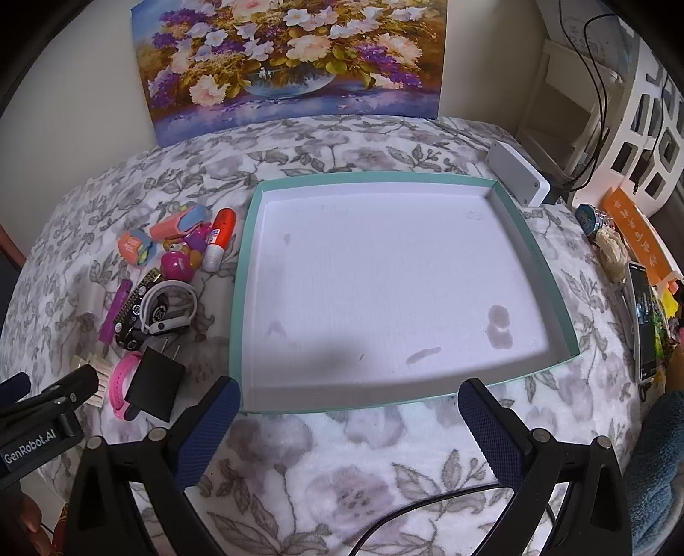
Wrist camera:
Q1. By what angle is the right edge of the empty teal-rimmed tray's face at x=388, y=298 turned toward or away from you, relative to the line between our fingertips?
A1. 0 deg

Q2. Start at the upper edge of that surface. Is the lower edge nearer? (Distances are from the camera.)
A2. Yes

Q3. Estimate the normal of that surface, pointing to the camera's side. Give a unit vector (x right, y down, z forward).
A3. (-0.02, -0.53, -0.85)

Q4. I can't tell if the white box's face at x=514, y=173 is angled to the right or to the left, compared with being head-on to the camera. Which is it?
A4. Left

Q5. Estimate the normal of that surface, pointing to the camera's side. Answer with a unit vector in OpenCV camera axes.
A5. (-0.97, 0.12, -0.20)

